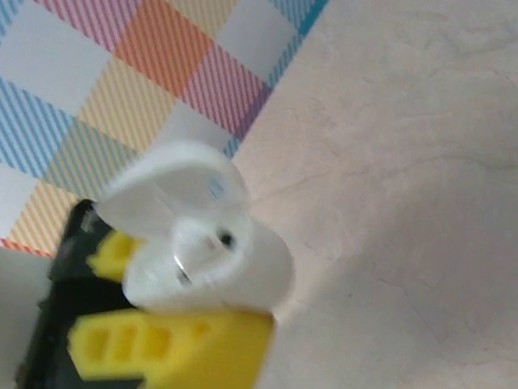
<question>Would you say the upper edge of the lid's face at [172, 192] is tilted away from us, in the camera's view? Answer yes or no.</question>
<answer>No</answer>
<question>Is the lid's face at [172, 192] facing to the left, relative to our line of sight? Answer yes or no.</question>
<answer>Yes</answer>
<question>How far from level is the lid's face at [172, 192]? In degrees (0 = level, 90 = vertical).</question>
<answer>72°</answer>
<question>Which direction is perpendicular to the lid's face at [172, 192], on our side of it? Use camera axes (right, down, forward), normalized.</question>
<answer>x=-0.30, y=0.64, z=-0.70</answer>
